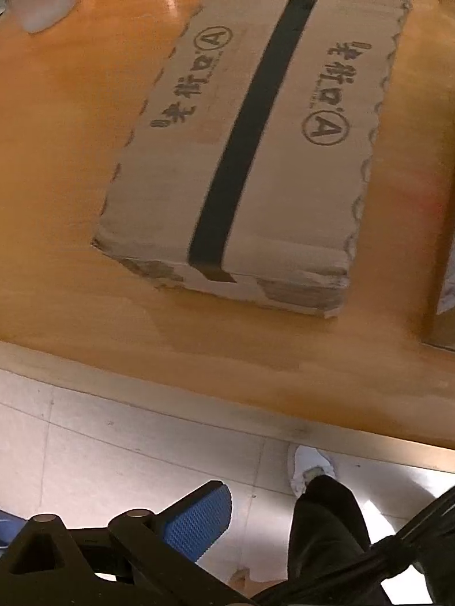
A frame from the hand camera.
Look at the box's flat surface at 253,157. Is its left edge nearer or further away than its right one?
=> further away
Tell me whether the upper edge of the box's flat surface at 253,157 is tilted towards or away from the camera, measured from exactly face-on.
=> away
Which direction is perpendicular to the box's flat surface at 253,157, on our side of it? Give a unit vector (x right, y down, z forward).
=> x=-0.20, y=-0.20, z=-0.96
